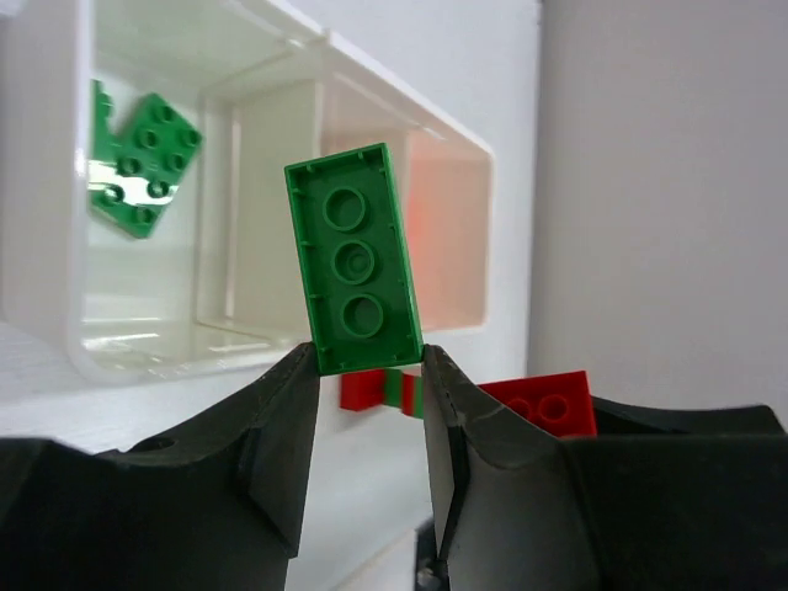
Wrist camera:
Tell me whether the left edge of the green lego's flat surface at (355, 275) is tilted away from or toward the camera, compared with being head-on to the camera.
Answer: away
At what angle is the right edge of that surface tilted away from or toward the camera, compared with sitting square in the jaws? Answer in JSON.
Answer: {"direction": "toward", "degrees": 12}
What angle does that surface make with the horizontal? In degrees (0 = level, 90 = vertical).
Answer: 69°
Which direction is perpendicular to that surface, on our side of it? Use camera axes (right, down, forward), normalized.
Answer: x=-0.21, y=0.03, z=-0.98
